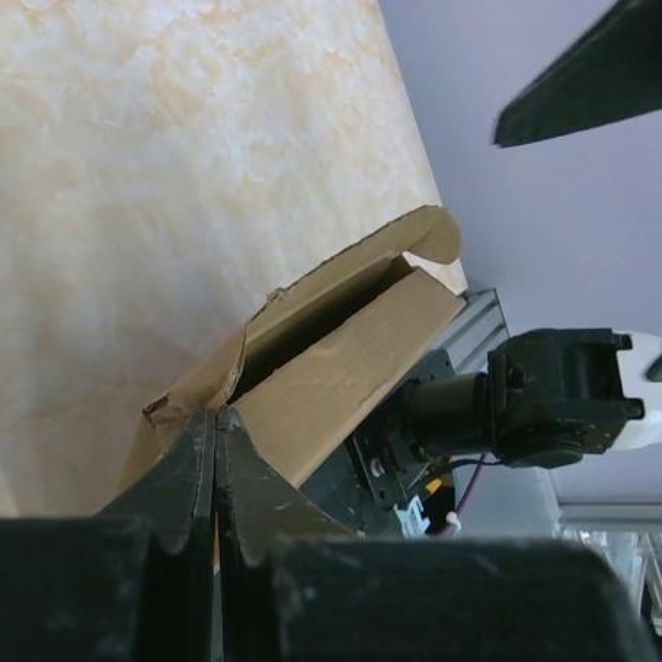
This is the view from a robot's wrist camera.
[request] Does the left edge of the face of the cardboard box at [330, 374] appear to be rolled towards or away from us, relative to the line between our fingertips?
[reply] Towards
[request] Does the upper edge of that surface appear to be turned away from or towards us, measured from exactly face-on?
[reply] Away
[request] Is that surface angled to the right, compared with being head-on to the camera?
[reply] Yes
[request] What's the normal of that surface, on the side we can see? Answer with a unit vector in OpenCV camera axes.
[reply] x=0.58, y=-0.60, z=-0.55
